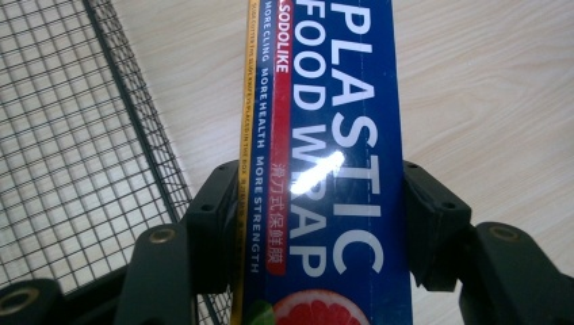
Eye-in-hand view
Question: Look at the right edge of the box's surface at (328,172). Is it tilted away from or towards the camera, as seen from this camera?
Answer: away

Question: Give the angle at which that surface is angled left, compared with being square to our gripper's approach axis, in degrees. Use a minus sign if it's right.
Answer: -7

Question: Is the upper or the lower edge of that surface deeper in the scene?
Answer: upper

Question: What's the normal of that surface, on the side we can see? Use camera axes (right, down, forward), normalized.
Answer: [0.10, -0.25, -0.96]

